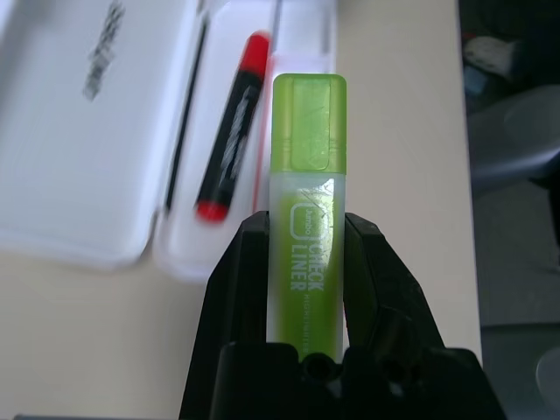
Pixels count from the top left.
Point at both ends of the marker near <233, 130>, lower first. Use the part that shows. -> <208, 221> and <262, 31>
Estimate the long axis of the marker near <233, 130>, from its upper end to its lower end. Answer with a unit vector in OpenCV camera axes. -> [-0.20, 0.93, -0.32]
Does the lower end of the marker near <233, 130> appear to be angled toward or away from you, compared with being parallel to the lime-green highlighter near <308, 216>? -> toward
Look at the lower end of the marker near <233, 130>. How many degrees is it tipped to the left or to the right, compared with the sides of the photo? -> left by 16°
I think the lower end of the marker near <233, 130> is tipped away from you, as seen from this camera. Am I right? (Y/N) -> N
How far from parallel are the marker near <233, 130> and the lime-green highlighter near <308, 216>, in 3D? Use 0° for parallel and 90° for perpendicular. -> 13°
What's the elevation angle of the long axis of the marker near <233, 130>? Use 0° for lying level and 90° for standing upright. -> 0°
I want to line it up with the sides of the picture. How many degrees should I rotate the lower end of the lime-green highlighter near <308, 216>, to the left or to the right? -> turn it right by 4°
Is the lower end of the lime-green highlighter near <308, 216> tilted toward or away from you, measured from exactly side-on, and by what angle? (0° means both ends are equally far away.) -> toward by 8°
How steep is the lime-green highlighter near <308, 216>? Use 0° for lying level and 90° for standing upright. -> 11°
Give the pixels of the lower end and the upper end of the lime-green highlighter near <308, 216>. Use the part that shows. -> <299, 359> and <317, 74>
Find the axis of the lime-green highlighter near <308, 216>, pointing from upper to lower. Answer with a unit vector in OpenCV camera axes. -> [-0.07, 0.99, -0.14]
